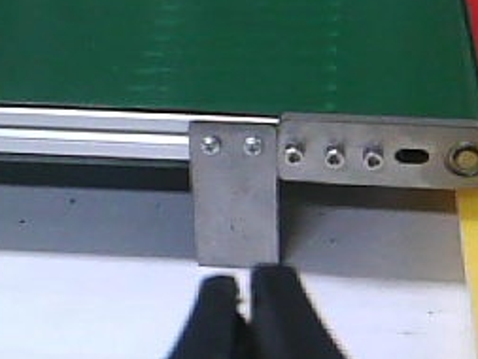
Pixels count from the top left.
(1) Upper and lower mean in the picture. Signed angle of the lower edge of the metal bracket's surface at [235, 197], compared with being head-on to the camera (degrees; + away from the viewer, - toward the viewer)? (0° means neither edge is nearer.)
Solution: 37
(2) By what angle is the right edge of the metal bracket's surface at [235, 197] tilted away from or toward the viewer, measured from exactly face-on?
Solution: 10° toward the viewer
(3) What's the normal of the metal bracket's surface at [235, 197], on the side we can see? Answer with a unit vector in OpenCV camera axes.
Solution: (-0.14, 0.58, -0.80)
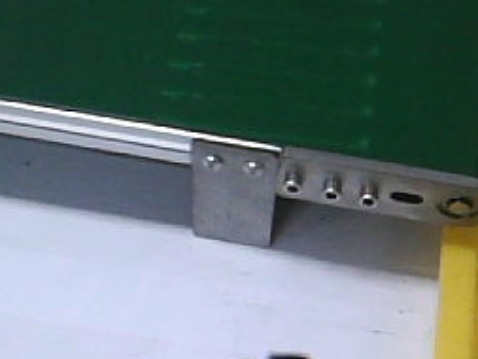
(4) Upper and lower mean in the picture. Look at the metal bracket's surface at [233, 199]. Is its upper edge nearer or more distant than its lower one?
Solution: nearer
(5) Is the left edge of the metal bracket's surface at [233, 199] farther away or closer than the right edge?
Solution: farther away
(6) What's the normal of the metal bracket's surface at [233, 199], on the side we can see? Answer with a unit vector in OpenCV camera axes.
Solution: (-0.20, 0.82, -0.53)
